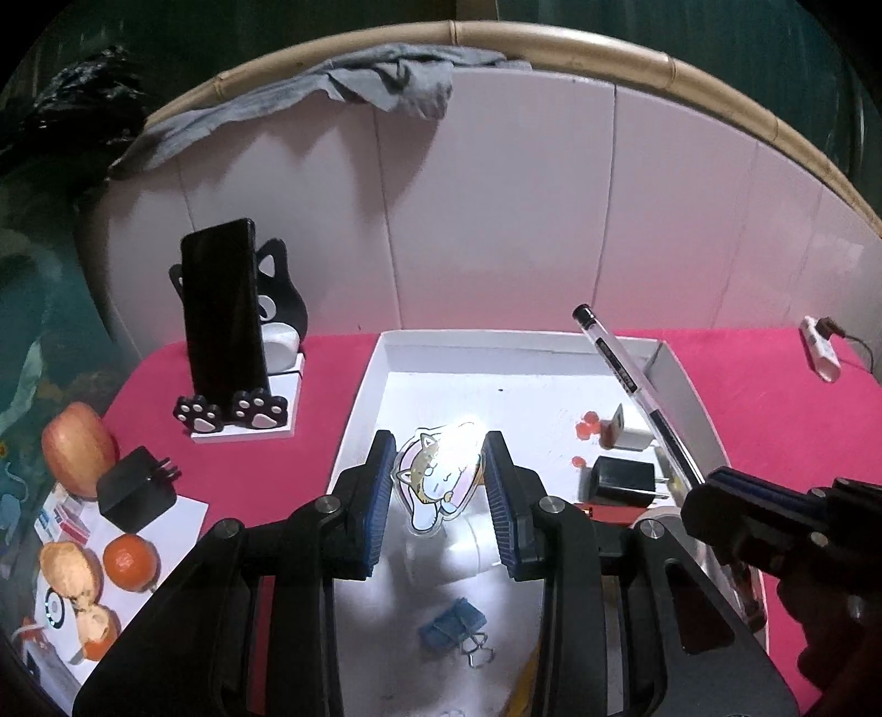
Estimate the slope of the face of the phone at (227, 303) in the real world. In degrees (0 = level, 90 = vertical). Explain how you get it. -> Normal (right, down, forward): (0.12, 0.12, -0.98)
Up: (-0.03, -0.75, -0.66)
Result: 56 degrees
